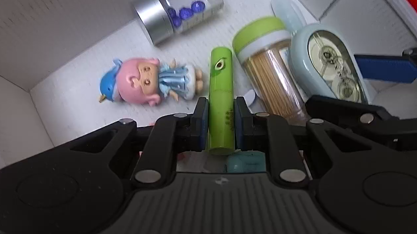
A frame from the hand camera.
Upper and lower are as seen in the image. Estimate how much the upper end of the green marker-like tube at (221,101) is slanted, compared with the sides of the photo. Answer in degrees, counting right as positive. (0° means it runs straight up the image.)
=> -1
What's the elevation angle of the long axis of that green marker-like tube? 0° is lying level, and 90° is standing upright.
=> 20°
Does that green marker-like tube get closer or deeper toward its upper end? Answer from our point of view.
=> deeper
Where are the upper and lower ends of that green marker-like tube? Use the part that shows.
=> (220,46) and (222,154)
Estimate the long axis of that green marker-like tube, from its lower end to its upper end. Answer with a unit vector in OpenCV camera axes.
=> [0.01, -0.88, 0.48]
